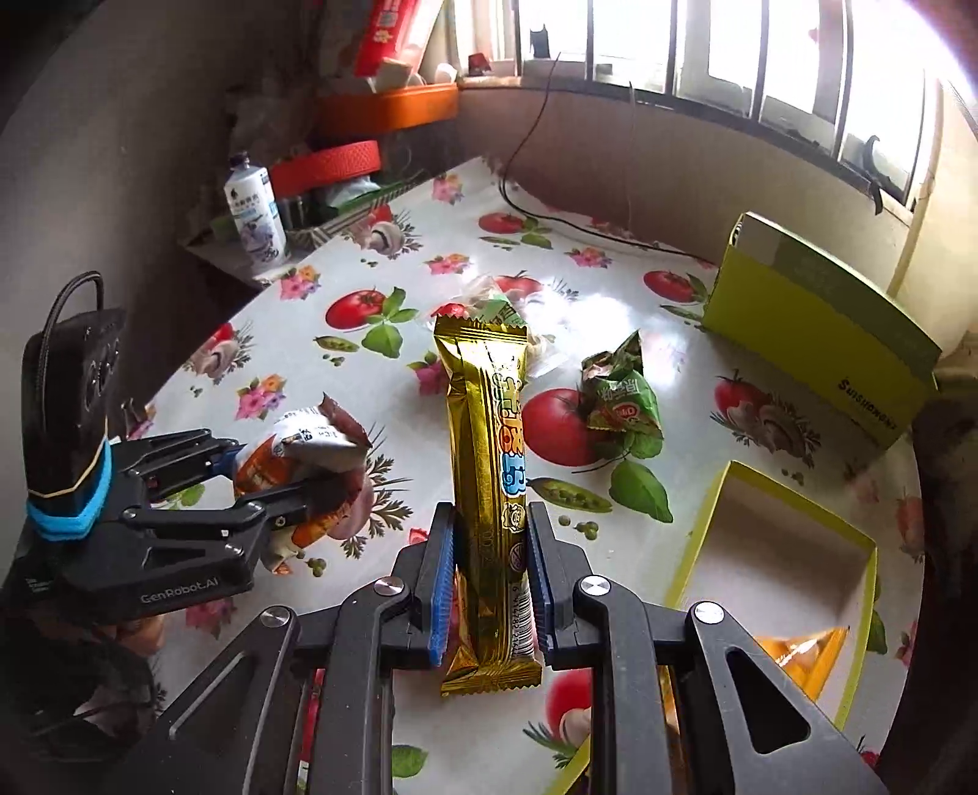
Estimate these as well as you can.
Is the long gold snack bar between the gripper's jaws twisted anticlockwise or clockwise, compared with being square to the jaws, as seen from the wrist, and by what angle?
3° anticlockwise
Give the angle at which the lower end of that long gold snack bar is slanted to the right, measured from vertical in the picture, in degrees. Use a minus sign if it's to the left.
3
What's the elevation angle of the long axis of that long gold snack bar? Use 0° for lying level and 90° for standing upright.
22°
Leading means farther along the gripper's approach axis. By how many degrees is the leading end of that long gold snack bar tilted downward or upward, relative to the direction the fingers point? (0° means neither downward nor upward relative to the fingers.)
59° upward
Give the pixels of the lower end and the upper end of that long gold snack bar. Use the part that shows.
x=498, y=692 and x=479, y=314
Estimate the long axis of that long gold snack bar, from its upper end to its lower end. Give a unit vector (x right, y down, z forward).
x=0.05, y=0.94, z=-0.33
